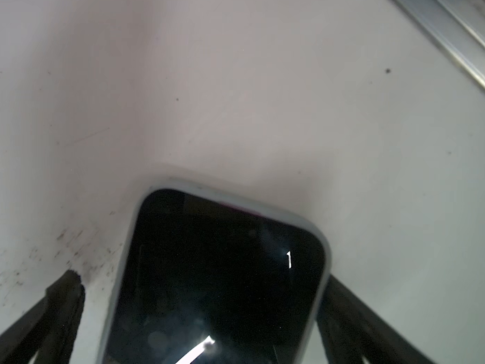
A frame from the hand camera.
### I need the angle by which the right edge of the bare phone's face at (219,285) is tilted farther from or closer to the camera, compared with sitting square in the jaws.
Closer by 3°

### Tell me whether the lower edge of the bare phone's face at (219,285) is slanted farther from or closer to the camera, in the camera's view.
Farther

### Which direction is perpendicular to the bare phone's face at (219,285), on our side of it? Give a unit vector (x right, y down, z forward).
(0.13, 0.16, -0.98)

